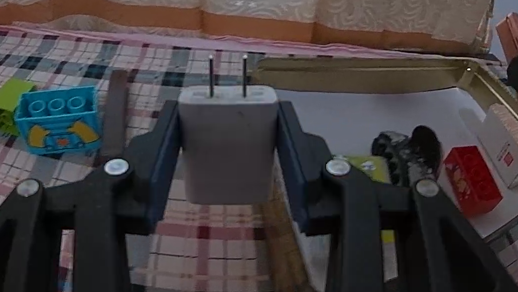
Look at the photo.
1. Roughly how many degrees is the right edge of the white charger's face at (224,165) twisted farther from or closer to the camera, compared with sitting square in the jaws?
2 deg closer
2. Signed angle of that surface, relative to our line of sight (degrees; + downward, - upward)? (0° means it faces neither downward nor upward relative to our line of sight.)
39
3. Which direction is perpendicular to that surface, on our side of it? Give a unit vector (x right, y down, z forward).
(0.07, 0.58, -0.81)
